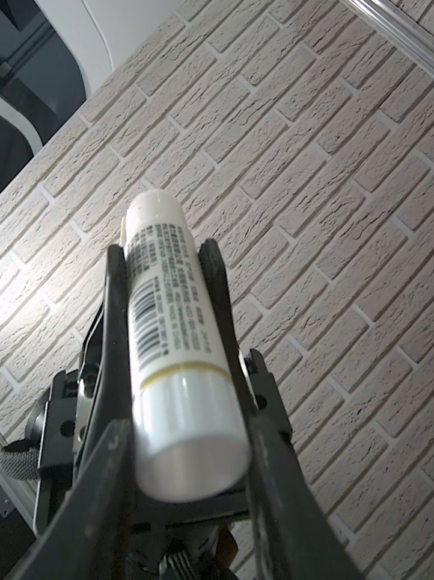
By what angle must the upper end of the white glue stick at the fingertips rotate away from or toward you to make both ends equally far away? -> Turn it toward me by 46 degrees
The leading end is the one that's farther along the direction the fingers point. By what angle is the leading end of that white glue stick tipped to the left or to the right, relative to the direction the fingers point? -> To the left by 10 degrees
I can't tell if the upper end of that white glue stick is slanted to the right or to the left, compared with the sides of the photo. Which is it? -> To the left
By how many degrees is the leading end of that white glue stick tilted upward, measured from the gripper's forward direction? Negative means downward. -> 7
